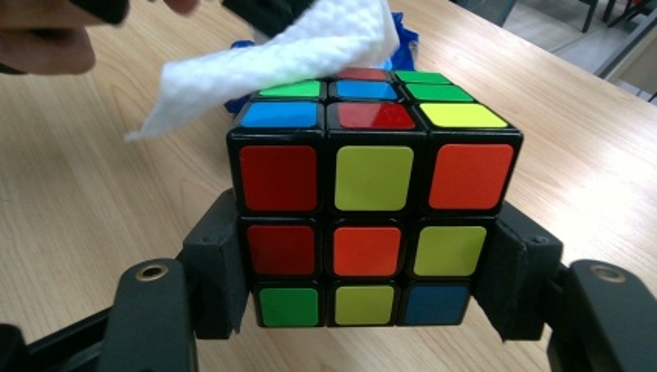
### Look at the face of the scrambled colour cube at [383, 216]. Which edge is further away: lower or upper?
Lower.

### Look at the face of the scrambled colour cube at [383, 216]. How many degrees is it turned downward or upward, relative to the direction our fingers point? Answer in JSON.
{"direction": "down", "degrees": 9}

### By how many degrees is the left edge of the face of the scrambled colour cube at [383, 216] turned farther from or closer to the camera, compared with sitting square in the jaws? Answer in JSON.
{"direction": "none", "degrees": 0}

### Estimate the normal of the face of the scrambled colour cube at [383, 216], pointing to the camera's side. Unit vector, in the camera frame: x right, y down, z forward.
(0.01, 0.46, -0.89)

